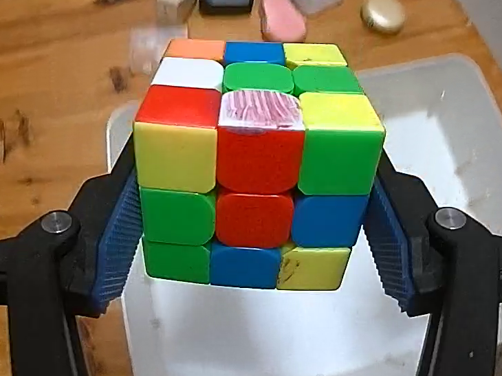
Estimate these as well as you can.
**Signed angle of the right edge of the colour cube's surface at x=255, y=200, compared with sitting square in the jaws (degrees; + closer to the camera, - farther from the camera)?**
2

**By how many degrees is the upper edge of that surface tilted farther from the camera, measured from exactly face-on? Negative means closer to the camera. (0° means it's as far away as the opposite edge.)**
-38

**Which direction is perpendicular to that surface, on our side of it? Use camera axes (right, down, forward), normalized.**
x=-0.03, y=0.59, z=-0.81

